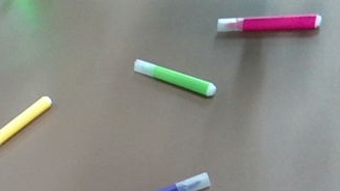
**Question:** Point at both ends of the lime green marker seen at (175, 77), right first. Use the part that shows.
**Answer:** (215, 91) and (134, 64)

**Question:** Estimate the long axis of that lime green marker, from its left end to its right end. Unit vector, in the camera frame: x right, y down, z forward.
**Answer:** [0.77, 0.28, -0.58]

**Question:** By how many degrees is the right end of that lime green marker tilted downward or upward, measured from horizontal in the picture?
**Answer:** down by 18°

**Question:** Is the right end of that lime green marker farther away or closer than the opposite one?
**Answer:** closer

